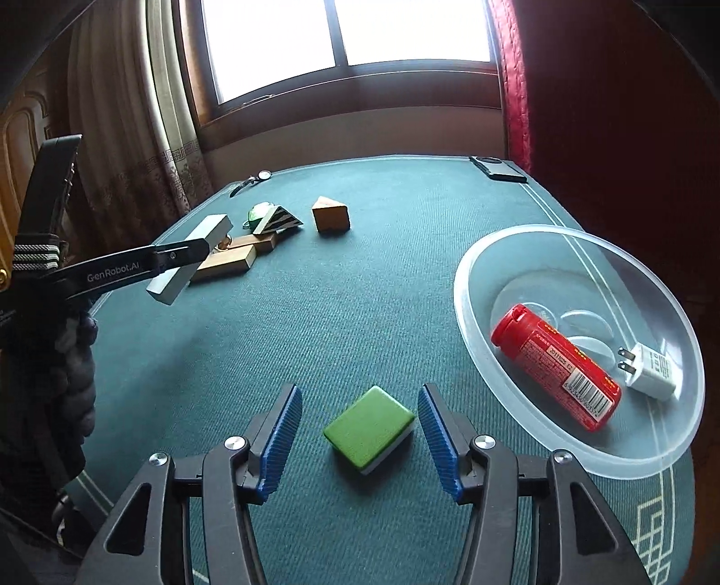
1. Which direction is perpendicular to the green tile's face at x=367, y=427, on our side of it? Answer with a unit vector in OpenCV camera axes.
x=-0.13, y=-0.72, z=-0.69
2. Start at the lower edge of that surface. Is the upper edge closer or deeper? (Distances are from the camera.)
deeper
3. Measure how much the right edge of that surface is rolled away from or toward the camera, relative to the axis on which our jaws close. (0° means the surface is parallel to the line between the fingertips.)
7 degrees toward
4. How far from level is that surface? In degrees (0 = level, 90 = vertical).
4 degrees
